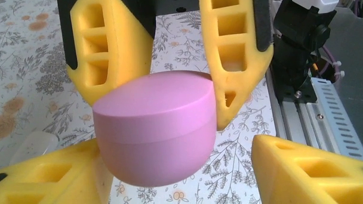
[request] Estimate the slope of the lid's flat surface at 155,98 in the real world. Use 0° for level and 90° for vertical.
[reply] 31°
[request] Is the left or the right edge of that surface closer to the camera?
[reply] right
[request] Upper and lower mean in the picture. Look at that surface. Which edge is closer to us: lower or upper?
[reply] lower
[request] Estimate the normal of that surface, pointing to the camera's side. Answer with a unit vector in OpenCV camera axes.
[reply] [-0.13, -0.91, -0.39]
